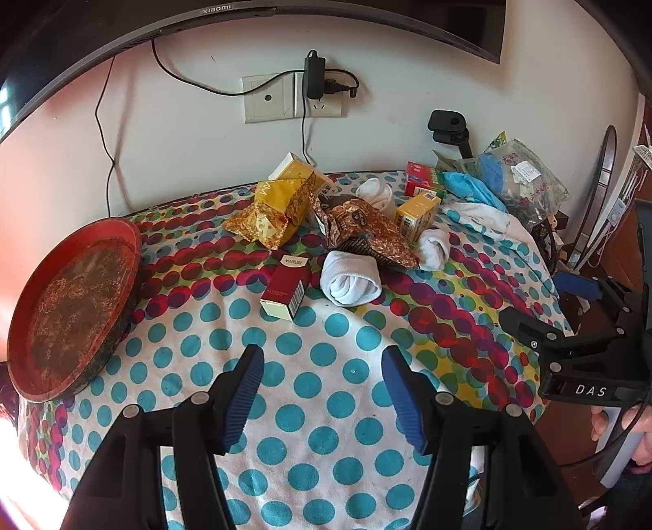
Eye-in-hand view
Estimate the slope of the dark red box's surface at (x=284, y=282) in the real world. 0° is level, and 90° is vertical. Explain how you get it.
Normal (right, down, forward): (-0.01, -0.68, -0.74)
Up: (0.04, -0.68, -0.73)
Result: 3°
